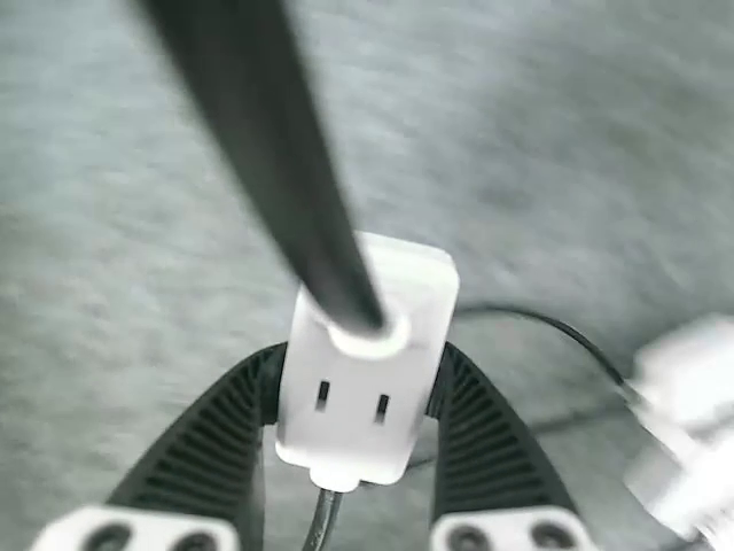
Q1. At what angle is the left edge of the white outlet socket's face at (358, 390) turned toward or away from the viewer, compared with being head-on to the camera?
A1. 0 degrees

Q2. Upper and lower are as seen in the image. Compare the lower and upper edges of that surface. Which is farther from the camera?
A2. the lower edge

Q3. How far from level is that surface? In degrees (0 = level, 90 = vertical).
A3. 6 degrees

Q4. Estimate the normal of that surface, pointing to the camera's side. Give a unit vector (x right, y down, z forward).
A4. x=0.01, y=0.17, z=-0.99

